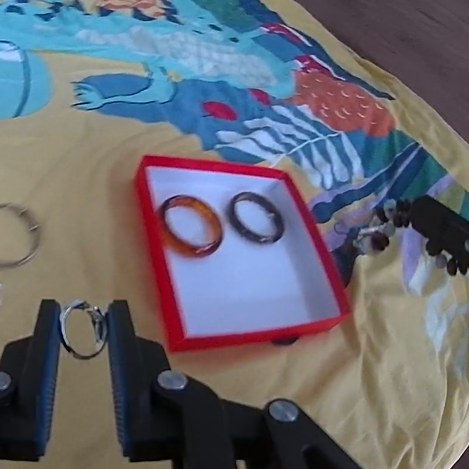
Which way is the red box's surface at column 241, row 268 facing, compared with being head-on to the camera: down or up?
up
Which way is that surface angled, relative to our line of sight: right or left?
right
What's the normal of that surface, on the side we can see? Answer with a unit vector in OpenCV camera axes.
[0.45, -0.56, -0.69]
